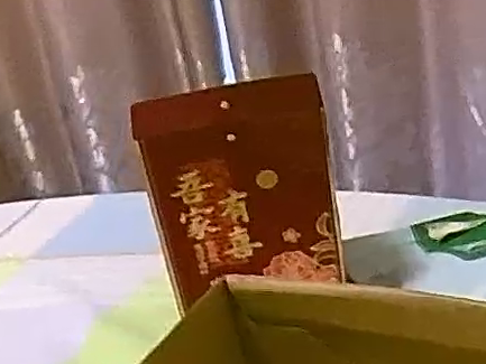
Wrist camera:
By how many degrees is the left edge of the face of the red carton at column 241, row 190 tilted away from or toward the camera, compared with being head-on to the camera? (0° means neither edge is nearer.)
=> 0 deg
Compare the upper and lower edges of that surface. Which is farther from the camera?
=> lower
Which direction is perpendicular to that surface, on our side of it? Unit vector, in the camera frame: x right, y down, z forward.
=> [0.01, 0.34, -0.94]
